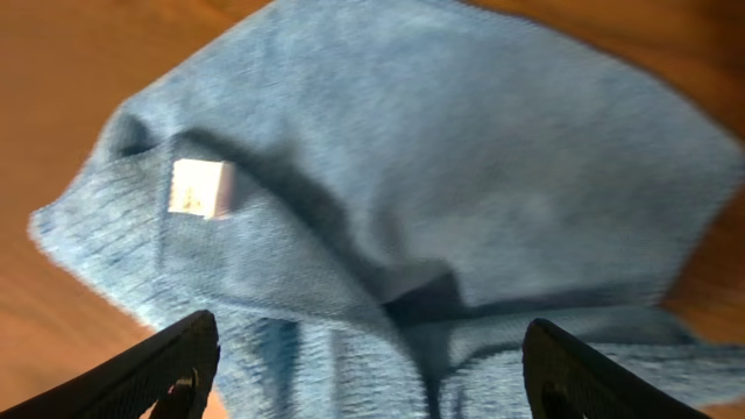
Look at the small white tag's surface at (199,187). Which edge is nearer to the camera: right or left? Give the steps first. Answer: Normal (right, down, forward): (-0.20, -0.11, -0.97)
Result: right
